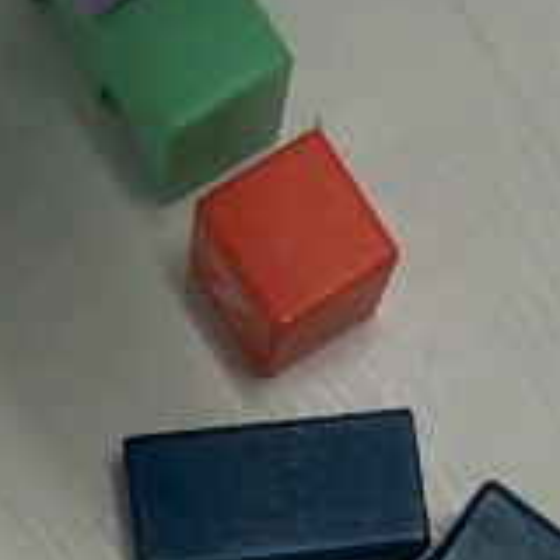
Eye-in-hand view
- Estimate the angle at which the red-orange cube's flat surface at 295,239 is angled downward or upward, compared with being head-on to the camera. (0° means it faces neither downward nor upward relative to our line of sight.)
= up by 24°
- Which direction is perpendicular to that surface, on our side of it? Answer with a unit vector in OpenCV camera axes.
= [0.09, -0.38, -0.92]
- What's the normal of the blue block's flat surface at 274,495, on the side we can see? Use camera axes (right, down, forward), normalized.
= [0.08, -0.38, -0.92]
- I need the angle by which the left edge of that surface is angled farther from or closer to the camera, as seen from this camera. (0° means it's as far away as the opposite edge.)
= closer by 5°
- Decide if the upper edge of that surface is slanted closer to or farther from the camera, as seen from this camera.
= farther
